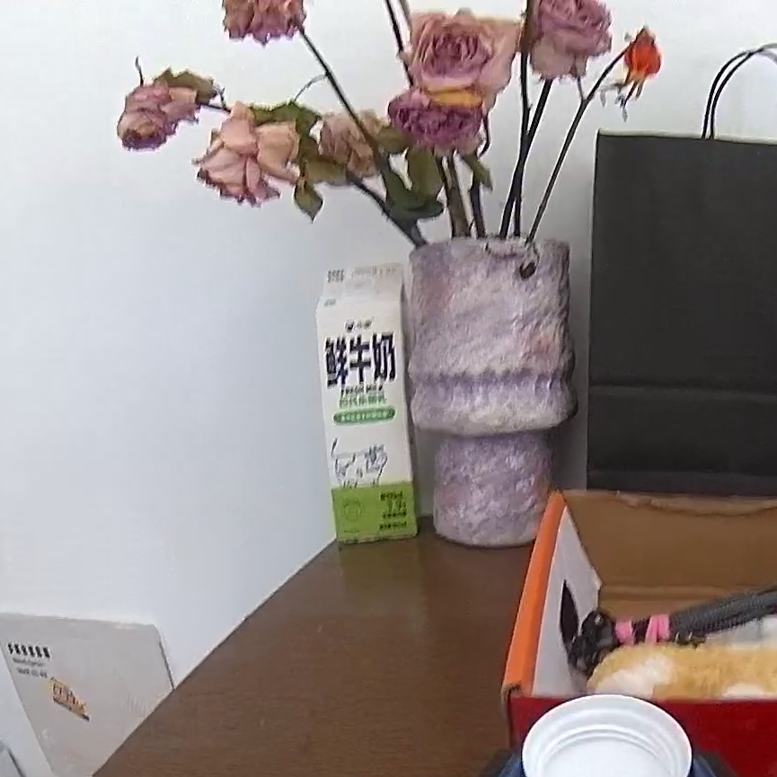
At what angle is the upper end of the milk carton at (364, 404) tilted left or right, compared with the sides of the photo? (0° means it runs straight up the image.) left by 4°
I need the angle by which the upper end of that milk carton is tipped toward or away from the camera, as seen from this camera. toward by 6°
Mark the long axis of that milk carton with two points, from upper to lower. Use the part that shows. (358, 266) and (377, 541)
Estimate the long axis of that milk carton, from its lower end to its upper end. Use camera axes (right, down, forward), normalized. (-0.08, -0.99, -0.08)
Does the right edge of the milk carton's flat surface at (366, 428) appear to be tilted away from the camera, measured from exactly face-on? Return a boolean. false
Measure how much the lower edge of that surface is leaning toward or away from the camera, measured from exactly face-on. away by 9°
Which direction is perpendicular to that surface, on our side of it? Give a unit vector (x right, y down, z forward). (-0.13, 0.09, -0.99)
